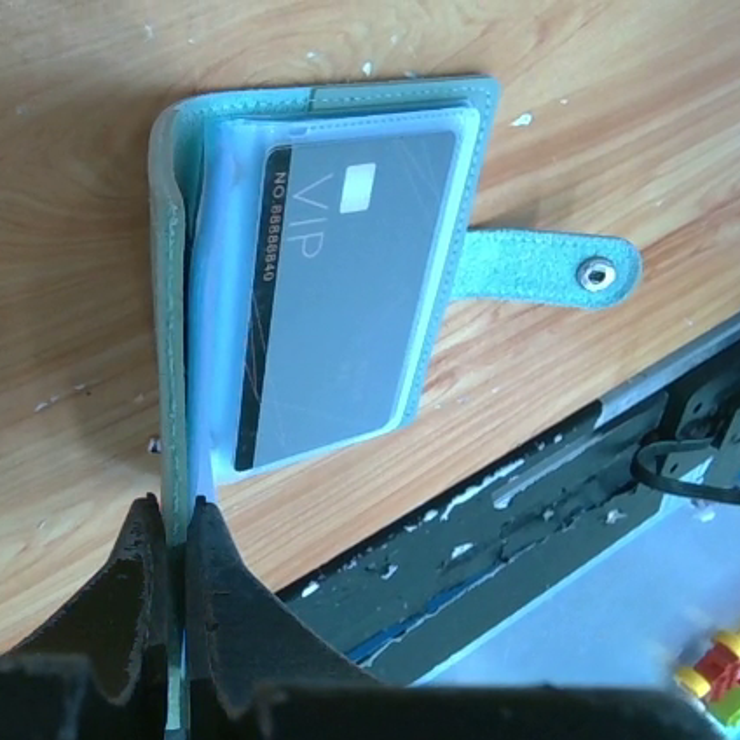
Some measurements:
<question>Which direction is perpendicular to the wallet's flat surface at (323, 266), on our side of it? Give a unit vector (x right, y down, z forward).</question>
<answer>[0.60, 0.47, -0.64]</answer>
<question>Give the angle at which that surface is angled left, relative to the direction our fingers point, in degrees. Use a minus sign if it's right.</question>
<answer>-27</answer>
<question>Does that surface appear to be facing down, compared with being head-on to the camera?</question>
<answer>Yes.</answer>
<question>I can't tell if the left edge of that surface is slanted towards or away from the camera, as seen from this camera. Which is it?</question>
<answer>Towards.</answer>
